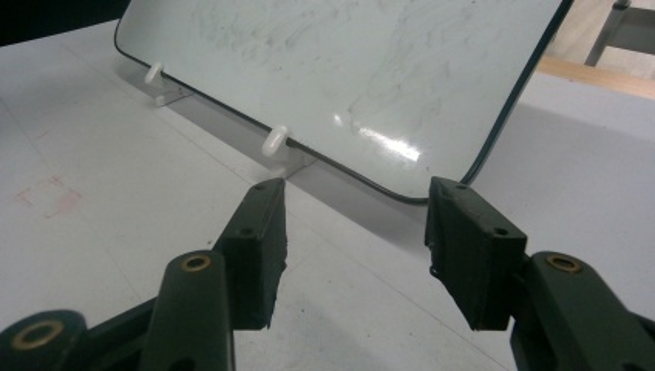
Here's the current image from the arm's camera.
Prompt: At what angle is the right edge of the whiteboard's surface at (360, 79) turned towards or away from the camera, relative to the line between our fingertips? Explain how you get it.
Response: Normal (right, down, forward): (-0.46, -0.21, -0.86)
Line between the fingertips: (1.00, 0.01, 0.01)
Result: 28° towards the camera

